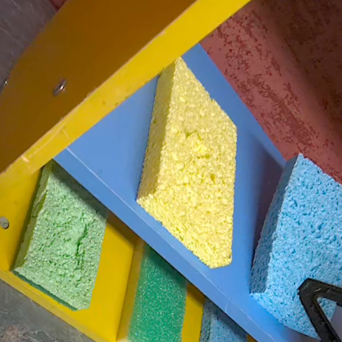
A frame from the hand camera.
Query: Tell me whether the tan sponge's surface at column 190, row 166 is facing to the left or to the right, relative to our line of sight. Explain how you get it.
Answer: Normal (right, down, forward): (0.77, -0.40, -0.50)
Result: To the right.
